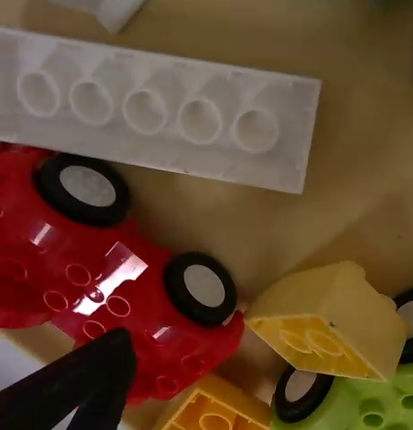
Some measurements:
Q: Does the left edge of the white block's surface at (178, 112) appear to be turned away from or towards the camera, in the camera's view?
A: Away
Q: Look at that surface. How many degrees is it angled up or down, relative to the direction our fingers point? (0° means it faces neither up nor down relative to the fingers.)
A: Up by 8°
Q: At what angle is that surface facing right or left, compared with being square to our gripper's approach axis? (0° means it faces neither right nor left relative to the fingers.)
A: Left by 7°
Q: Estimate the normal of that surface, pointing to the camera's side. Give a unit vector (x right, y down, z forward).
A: (-0.35, 0.30, -0.89)
